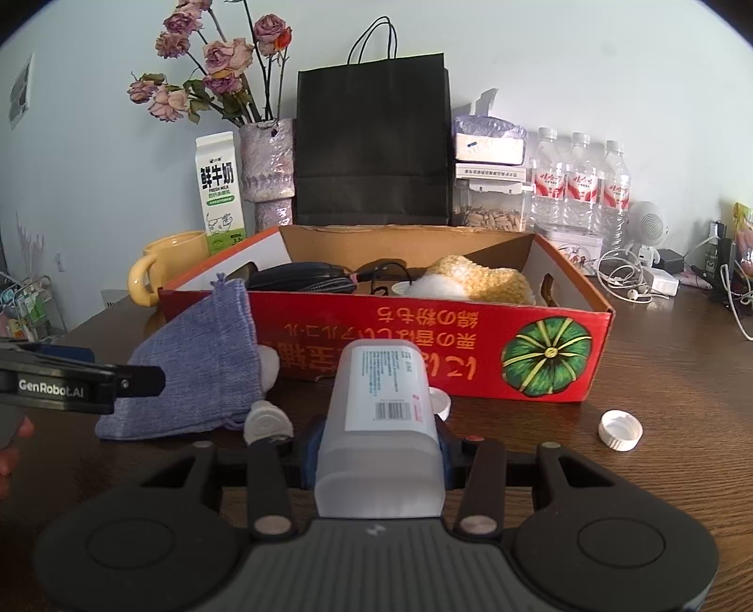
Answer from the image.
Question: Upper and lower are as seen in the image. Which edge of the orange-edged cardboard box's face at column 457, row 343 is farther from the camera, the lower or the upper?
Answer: lower

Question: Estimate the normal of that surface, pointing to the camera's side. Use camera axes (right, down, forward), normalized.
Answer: [-0.19, 0.44, -0.88]

